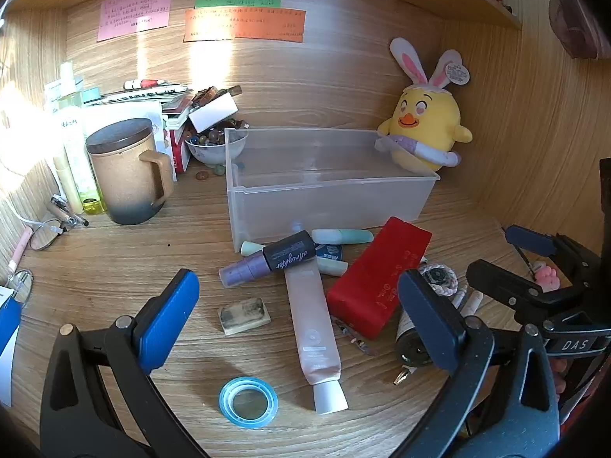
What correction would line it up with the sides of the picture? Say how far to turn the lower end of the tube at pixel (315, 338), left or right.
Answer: turn it left by 13 degrees
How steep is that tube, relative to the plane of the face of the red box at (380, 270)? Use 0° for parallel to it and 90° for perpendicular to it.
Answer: 1 degree
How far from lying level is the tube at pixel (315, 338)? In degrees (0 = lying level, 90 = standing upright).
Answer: 1 degree
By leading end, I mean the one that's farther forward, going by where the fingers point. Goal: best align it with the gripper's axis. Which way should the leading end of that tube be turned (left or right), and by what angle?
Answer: turn it right by 9 degrees
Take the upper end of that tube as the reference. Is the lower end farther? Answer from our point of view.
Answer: no
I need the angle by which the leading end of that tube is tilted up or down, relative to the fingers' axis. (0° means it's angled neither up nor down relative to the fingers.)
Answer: up by 21 degrees
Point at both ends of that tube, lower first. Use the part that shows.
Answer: (332, 412) and (298, 261)
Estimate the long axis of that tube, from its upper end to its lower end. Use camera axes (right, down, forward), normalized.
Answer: x=0.18, y=0.66, z=-0.73
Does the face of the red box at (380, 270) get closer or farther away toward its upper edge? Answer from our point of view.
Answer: farther away
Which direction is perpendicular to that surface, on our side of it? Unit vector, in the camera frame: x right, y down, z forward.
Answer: x=0.03, y=-0.73, z=-0.69
